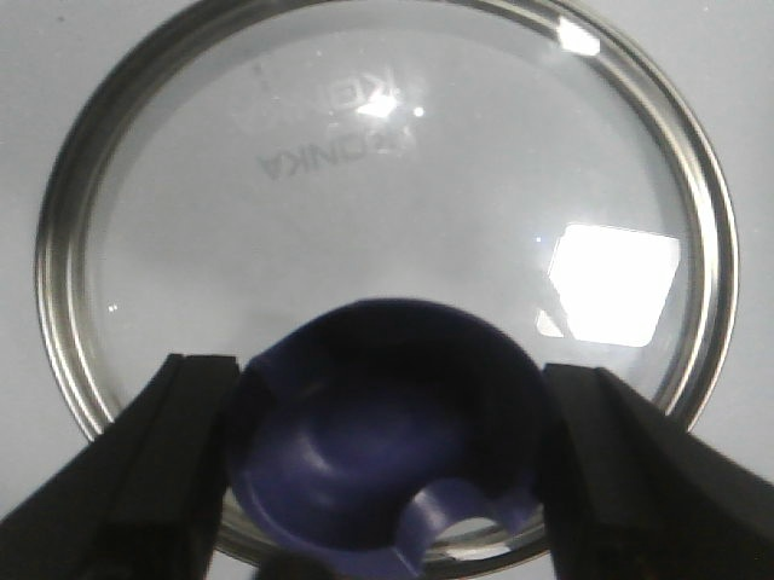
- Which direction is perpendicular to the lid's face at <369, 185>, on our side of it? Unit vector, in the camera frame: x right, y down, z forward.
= x=0.00, y=0.38, z=-0.93
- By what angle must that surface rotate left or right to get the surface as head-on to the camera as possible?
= turn it 2 degrees right
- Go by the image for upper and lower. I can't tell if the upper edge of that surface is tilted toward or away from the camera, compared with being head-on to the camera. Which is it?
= toward the camera
